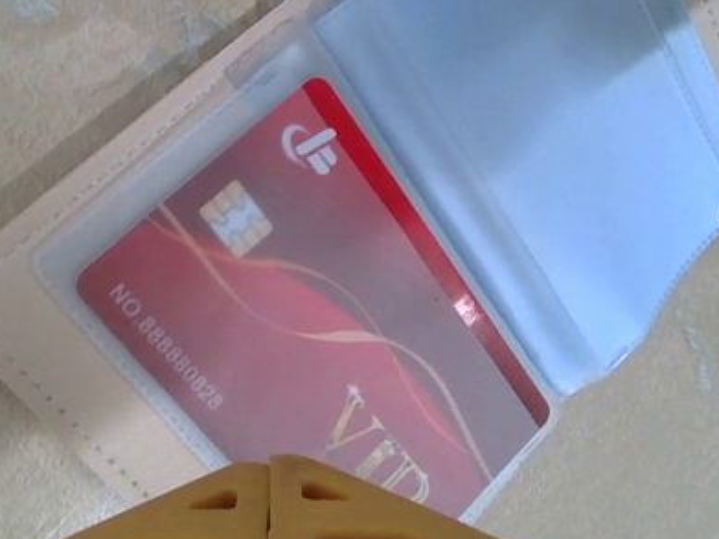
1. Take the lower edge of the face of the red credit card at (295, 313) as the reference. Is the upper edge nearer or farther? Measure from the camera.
nearer
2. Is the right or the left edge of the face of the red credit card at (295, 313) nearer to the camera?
the left edge
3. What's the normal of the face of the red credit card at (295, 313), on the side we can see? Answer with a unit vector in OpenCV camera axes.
x=0.43, y=0.13, z=-0.90
